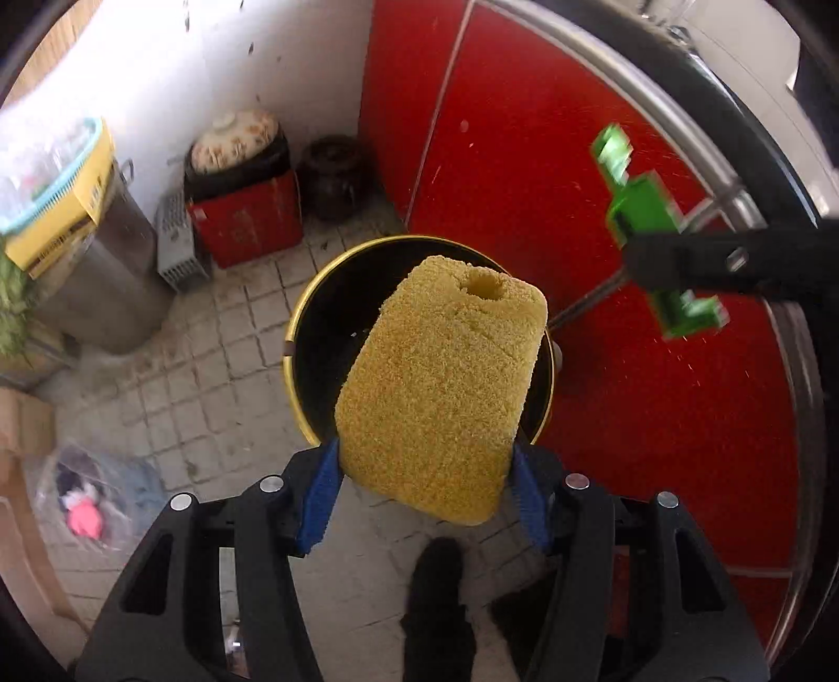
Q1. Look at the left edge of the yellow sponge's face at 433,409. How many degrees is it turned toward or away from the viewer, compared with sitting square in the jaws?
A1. Away from the viewer by 7 degrees.

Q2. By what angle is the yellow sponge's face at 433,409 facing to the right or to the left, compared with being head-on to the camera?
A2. To the left by 4 degrees.

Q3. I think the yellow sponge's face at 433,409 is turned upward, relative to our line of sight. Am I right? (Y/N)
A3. Y

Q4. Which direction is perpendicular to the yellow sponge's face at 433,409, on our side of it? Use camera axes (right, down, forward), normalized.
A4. (-0.11, -0.44, -0.89)

